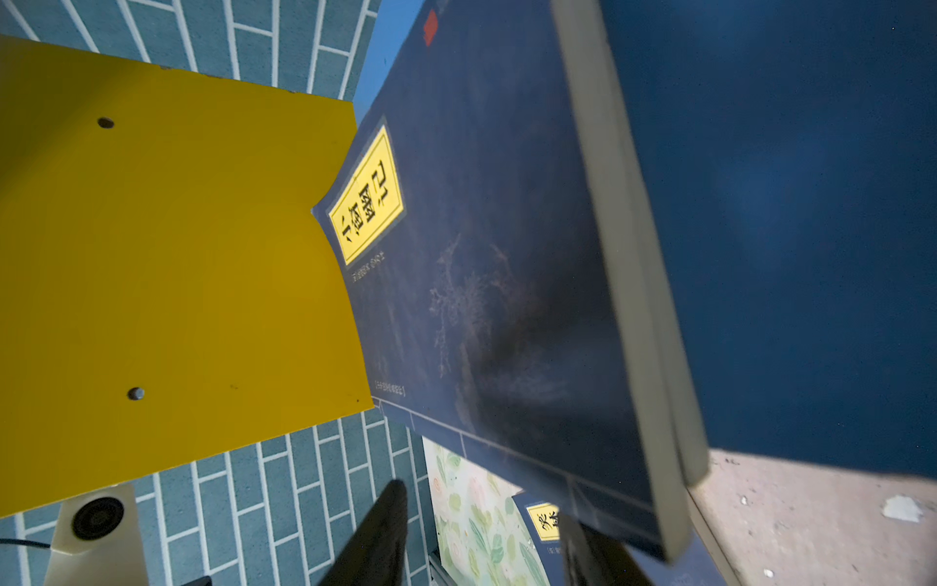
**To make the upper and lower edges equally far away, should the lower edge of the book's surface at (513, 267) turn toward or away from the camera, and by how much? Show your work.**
Normal (right, down, forward): x=-0.83, y=0.16, z=-0.54
Result: Turn it 10 degrees toward the camera

